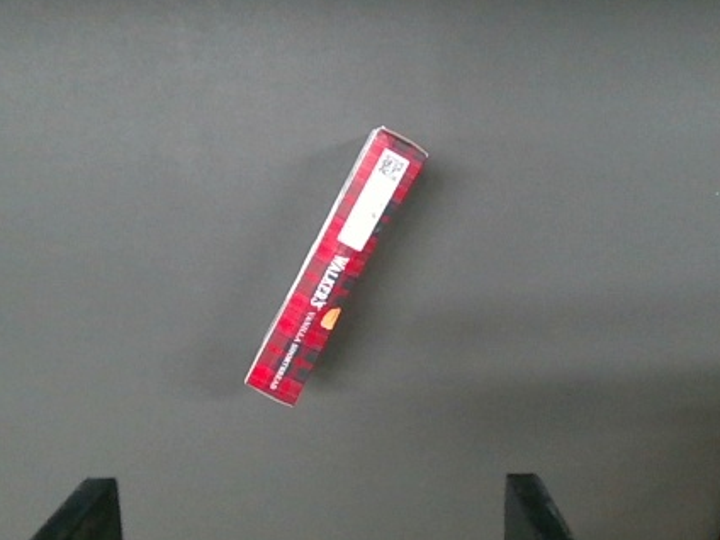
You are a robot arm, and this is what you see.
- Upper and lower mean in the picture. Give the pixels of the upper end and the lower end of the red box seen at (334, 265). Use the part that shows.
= (400, 135) and (268, 395)
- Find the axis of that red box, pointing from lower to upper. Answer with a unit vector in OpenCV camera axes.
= [0.45, -0.88, -0.16]
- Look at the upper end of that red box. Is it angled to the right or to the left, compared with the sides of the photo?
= Right
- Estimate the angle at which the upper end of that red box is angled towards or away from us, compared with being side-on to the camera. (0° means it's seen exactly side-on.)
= Towards by 10°
